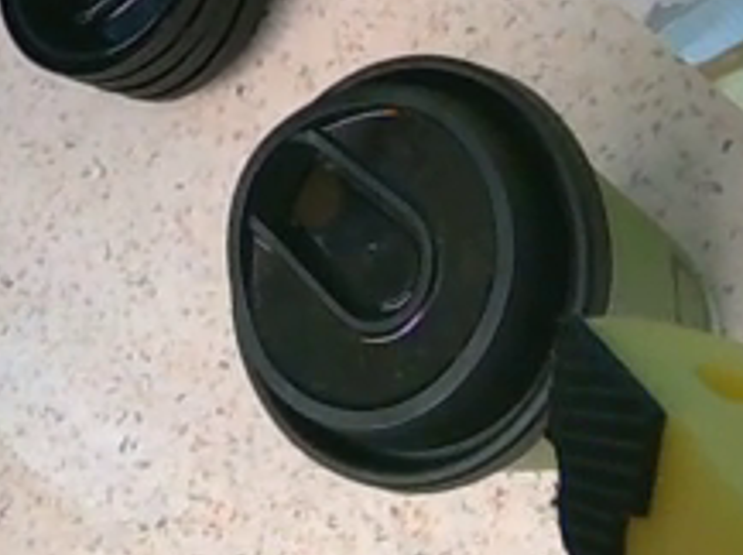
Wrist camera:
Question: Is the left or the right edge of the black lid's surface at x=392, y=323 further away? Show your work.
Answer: Normal (right, down, forward): x=-0.58, y=-0.13, z=-0.80
Result: the left edge

